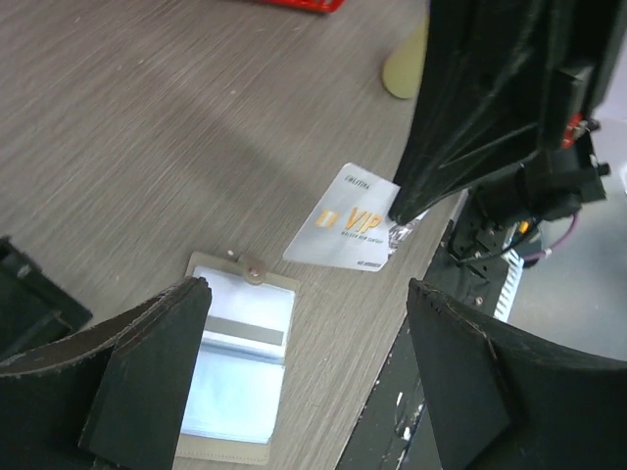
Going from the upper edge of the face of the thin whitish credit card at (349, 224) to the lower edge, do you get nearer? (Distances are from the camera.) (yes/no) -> No.
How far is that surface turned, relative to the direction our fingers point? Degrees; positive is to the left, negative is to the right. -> -30
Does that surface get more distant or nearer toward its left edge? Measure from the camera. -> Nearer.
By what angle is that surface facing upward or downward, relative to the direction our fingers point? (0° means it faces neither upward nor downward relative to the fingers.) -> 4 degrees up.
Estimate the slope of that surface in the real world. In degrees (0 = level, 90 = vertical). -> 55 degrees.
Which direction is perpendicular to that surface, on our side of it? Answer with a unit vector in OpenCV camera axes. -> [0.50, 0.62, -0.61]
